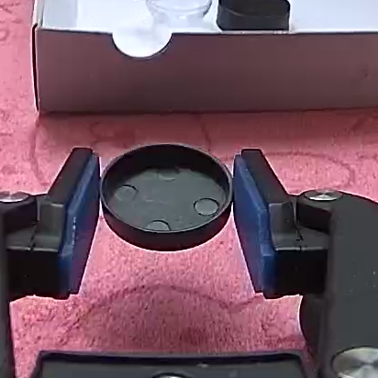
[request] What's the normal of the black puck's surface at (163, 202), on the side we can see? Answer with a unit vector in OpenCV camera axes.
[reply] x=0.03, y=-0.68, z=-0.73
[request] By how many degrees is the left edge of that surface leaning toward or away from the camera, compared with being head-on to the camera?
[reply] 0°
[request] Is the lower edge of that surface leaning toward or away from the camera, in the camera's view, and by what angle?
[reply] Toward by 42°
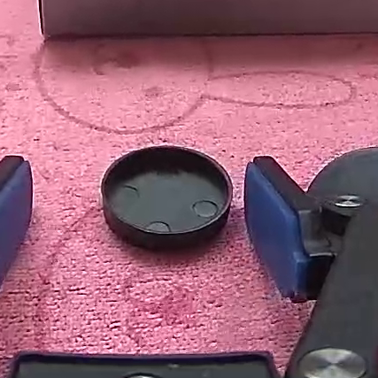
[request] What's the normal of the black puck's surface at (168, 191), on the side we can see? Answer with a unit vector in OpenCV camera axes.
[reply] x=0.05, y=-0.46, z=-0.88
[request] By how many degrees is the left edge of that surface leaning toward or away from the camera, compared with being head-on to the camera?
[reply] Toward by 2°
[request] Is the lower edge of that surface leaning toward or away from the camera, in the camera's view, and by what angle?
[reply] Toward by 27°
